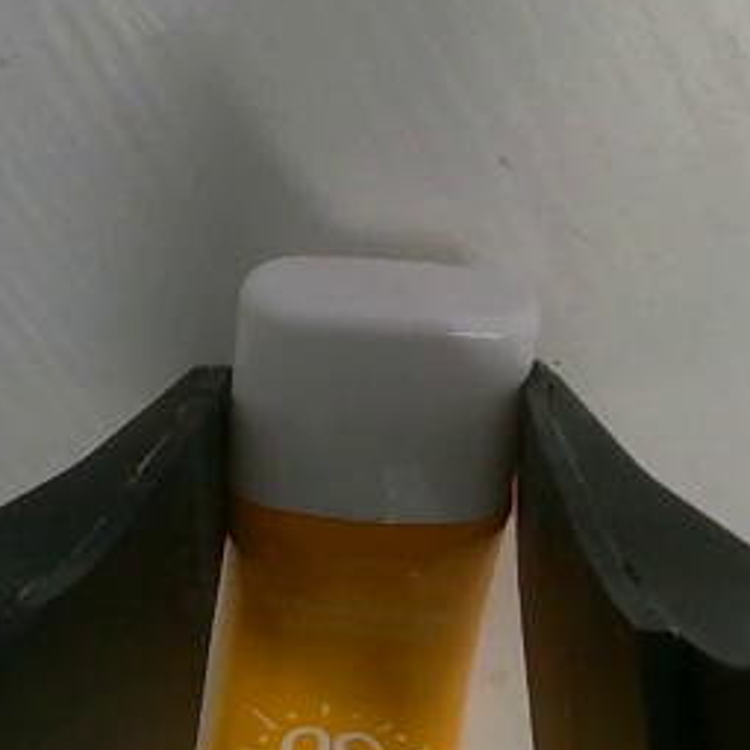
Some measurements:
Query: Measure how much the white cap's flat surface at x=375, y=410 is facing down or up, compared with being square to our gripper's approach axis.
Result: 41° up
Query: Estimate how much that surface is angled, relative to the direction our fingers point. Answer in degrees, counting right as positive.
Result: 2
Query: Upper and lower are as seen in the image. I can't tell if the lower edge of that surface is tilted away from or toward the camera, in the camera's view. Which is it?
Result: Away from the camera
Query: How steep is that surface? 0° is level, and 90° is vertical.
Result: 16°
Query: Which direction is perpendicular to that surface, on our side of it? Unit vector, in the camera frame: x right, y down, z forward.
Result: x=-0.01, y=0.27, z=-0.96
